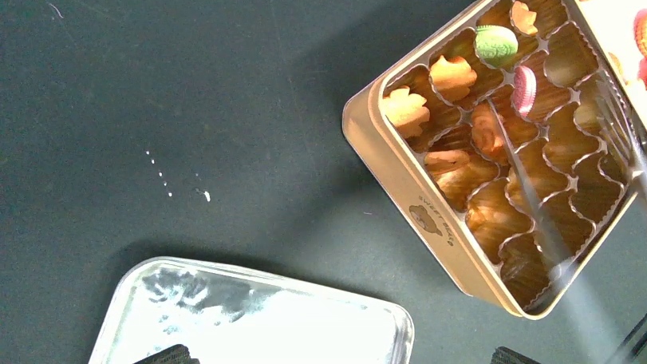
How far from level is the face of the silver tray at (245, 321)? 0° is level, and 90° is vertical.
3°

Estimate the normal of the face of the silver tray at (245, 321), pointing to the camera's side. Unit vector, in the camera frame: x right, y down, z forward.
x=0.29, y=0.03, z=-0.96

